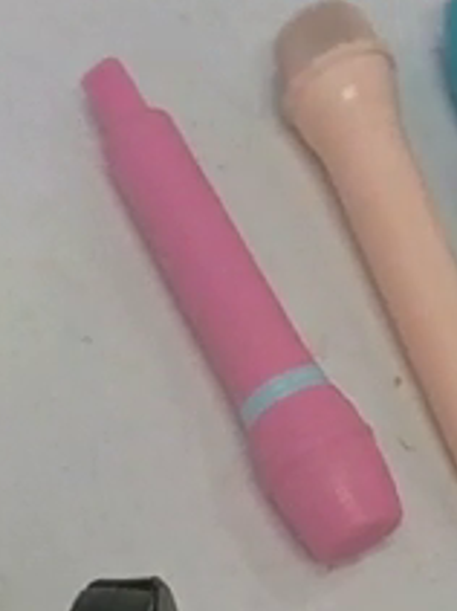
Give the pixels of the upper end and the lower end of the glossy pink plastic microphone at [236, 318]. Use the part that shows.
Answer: [97, 66] and [365, 551]
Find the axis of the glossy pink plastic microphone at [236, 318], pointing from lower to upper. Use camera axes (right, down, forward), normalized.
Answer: x=-0.44, y=-0.77, z=0.46
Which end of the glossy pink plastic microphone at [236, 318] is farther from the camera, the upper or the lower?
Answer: The upper end.
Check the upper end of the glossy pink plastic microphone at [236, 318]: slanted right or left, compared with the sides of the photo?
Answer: Left.
